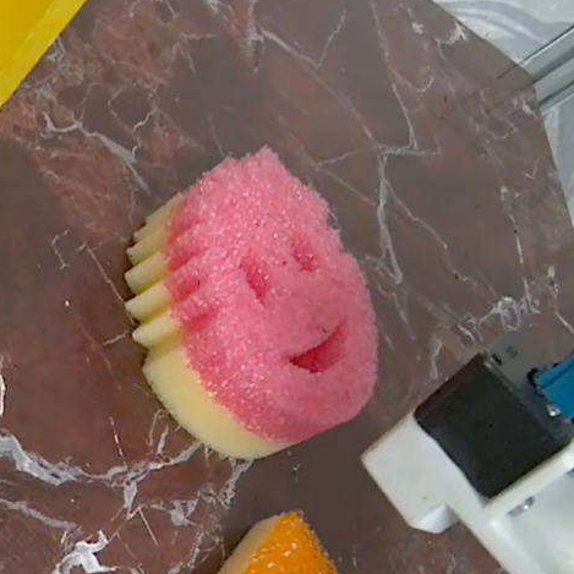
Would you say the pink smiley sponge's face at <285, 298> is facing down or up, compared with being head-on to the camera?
Up.
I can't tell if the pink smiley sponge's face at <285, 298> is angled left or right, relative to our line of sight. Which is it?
Right.
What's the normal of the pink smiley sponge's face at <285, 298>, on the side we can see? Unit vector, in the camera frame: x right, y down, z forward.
(0.75, -0.42, -0.51)
